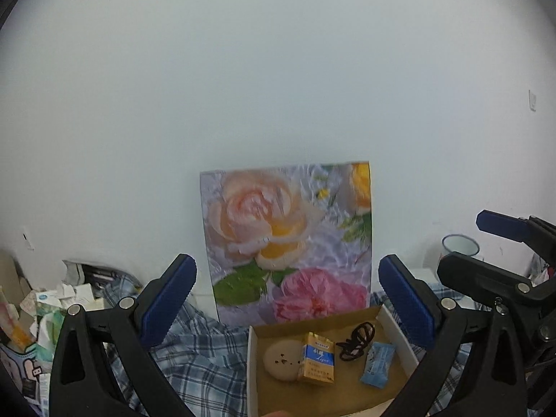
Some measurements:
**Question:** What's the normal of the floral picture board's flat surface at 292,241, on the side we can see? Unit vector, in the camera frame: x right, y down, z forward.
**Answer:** x=-0.02, y=0.08, z=-1.00

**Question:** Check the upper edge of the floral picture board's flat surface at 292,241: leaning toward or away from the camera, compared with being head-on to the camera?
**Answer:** toward

